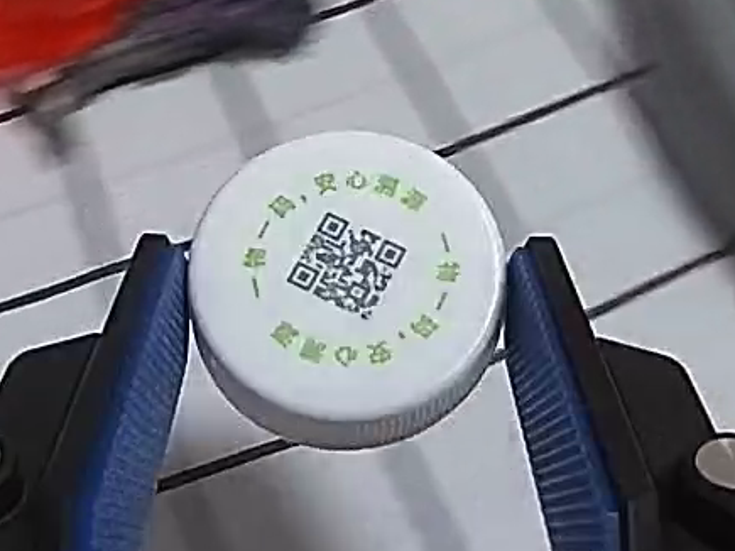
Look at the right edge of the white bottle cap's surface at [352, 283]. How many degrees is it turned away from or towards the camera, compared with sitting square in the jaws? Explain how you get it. Normal (right, down, forward): (0.04, -0.35, -0.94)
Line between the fingertips: (1.00, 0.00, 0.03)
Result: 0°
